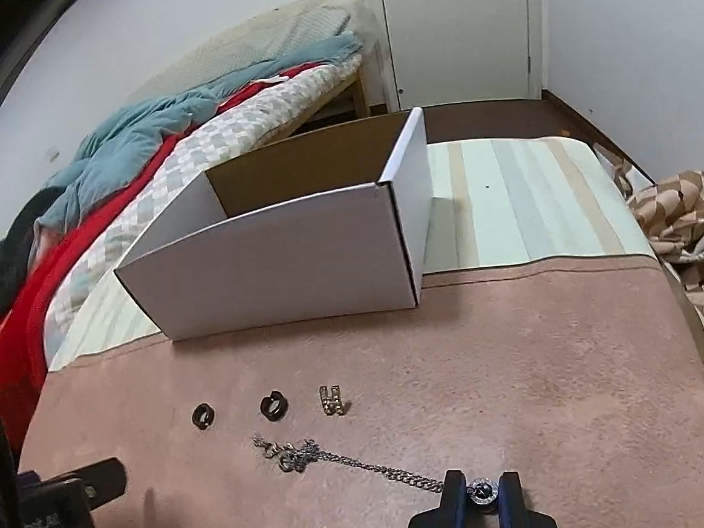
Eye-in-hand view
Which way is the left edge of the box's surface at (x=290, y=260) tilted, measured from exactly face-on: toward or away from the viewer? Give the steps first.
Normal (right, down, forward): x=-0.19, y=0.63, z=-0.75
Result: away
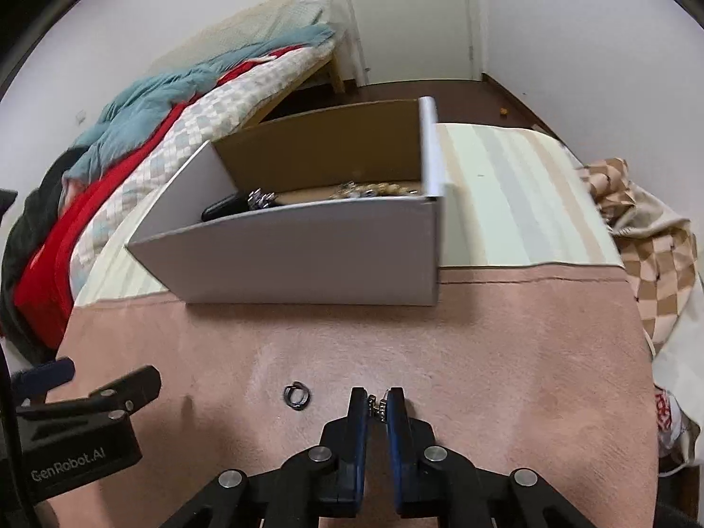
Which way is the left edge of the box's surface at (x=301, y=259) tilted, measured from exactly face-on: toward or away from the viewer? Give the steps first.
Normal (right, down, forward): x=-0.15, y=0.77, z=-0.62
Result: away
